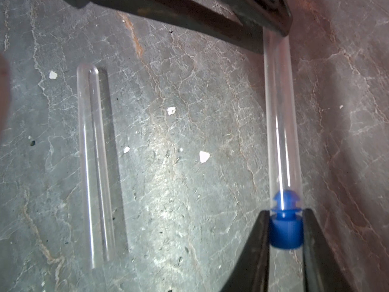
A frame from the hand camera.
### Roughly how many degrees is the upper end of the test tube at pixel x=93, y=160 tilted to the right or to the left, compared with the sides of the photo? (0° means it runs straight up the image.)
to the left by 5 degrees

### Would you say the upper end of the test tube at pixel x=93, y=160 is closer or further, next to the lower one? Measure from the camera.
further

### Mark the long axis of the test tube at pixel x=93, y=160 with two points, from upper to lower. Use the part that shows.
x=85, y=63 and x=102, y=264

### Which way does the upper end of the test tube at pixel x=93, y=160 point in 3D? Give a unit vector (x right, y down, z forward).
[-0.23, -0.94, 0.24]

